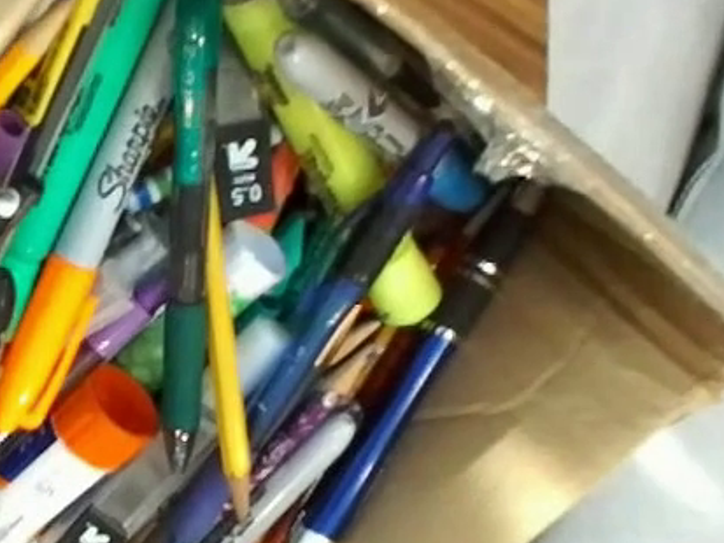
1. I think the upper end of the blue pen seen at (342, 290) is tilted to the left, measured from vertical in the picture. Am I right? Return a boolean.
false
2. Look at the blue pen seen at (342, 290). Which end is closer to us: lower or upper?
the upper end
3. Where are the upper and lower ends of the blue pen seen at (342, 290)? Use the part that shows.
(446, 126) and (246, 441)
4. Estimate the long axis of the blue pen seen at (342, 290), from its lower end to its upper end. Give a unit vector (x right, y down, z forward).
x=0.50, y=-0.84, z=-0.21
